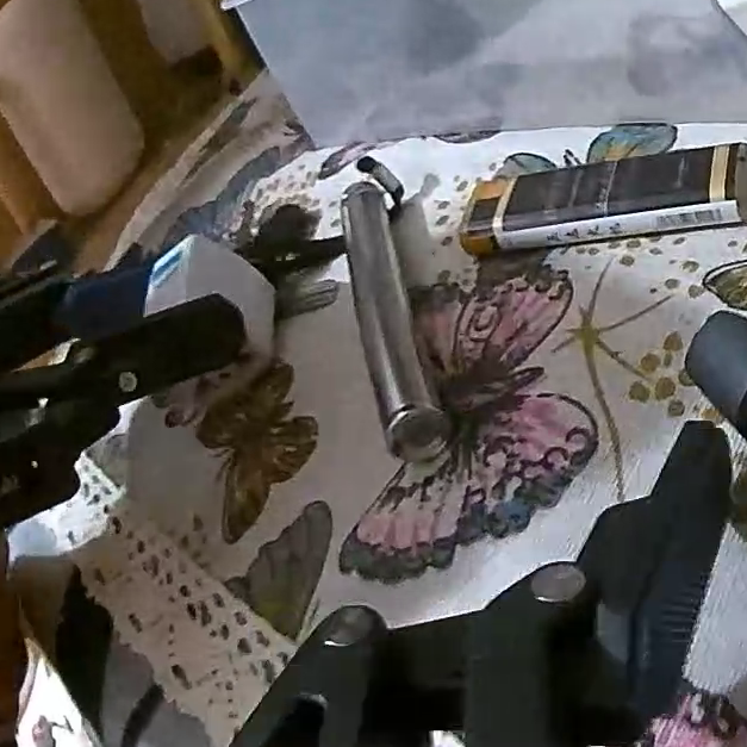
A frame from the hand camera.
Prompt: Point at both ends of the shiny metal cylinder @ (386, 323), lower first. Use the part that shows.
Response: (423, 462) and (360, 181)

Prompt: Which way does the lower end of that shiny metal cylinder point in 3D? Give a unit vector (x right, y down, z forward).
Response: [0.15, 0.67, -0.73]

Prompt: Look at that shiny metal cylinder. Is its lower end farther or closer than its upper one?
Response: Closer.

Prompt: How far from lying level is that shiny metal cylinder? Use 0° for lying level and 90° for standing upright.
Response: 2°.

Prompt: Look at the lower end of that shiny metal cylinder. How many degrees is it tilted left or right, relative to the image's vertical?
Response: 13° right.

